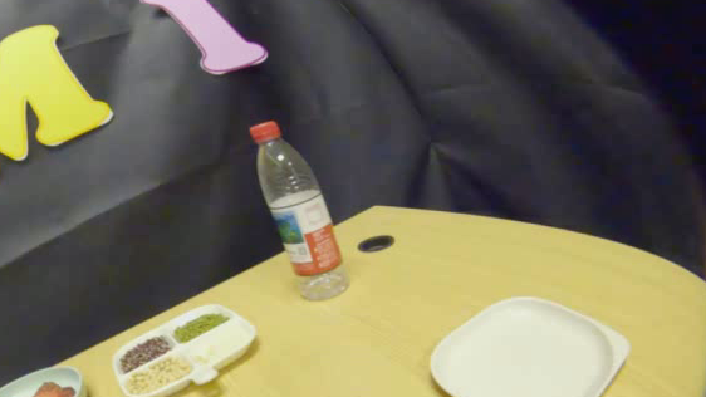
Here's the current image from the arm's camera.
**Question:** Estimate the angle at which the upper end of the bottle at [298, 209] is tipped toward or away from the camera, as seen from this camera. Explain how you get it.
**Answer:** Ends: upper [262, 122]; lower [325, 299]
Axis, lower to upper (right, down, forward): [-0.25, -0.96, -0.11]
Result: 7 degrees toward the camera

